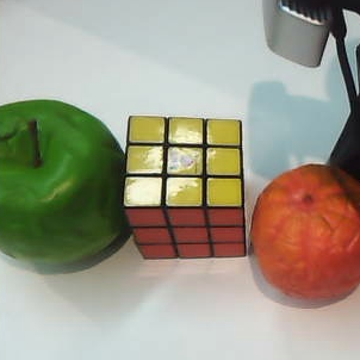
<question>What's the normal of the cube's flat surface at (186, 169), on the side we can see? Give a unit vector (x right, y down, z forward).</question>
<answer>[-0.10, -0.55, -0.83]</answer>
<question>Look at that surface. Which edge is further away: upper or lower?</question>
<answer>upper</answer>
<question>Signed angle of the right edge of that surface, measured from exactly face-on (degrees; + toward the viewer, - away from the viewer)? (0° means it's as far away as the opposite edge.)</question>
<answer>6</answer>
